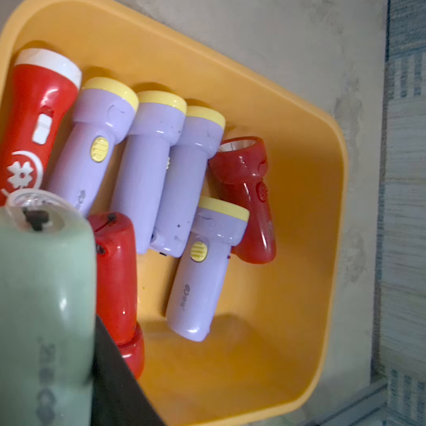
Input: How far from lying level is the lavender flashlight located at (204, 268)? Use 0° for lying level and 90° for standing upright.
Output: 8°
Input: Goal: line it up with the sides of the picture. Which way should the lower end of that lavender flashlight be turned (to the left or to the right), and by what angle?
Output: turn it to the right by 17°
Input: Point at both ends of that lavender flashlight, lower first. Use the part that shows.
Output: (183, 337) and (225, 201)
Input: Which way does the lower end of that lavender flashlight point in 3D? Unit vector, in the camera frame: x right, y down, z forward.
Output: [-0.29, 0.96, 0.03]
